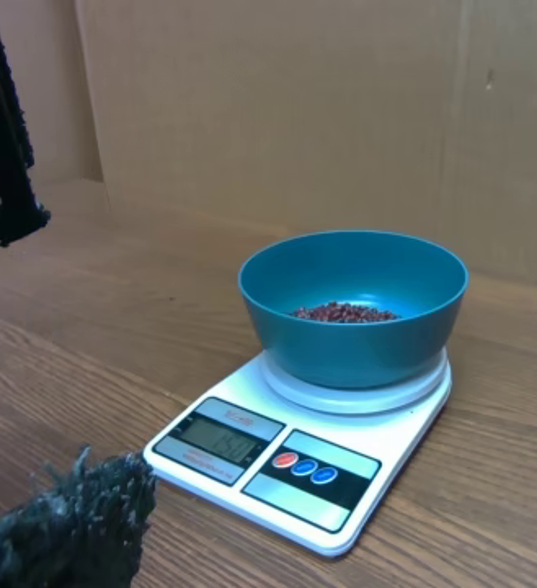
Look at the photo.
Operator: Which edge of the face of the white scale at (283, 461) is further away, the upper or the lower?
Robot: upper
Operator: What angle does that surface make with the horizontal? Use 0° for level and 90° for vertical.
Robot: 7°
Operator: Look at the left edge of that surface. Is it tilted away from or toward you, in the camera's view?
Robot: away
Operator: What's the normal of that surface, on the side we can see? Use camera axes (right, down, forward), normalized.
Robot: (-0.13, -0.85, -0.50)
